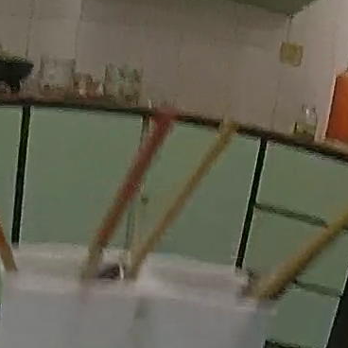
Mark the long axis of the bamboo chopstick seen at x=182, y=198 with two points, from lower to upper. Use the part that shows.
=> x=128, y=275 and x=237, y=123
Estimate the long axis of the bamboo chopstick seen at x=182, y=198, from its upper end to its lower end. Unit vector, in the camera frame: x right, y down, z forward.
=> x=-0.55, y=0.82, z=-0.14
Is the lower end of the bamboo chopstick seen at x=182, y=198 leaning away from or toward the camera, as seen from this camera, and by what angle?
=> Toward by 7 degrees.
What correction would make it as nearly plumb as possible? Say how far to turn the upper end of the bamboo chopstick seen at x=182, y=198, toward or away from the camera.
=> Turn it toward the camera by 14 degrees.
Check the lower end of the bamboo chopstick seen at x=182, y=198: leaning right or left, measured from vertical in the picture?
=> Left.
